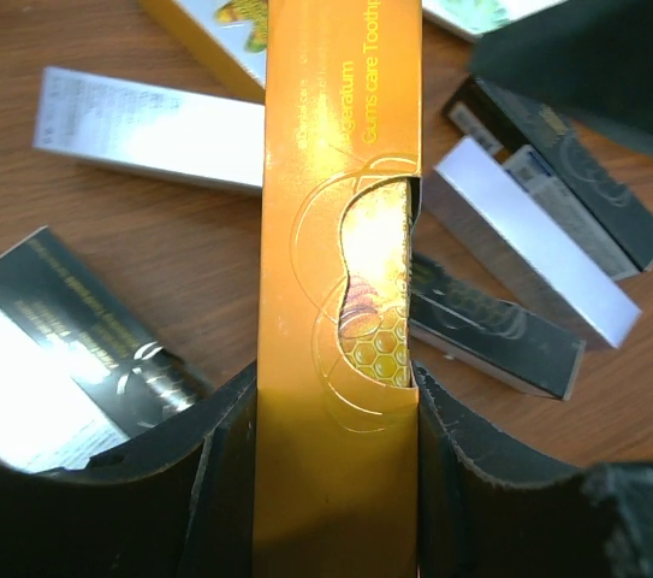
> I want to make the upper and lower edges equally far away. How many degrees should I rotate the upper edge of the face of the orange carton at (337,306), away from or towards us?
turn it towards us by 2 deg
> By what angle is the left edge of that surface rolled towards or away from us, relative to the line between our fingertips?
away from us by 6 deg
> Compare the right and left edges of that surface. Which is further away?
the left edge
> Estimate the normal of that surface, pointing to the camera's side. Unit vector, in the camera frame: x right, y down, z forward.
(-0.17, -0.08, -0.98)
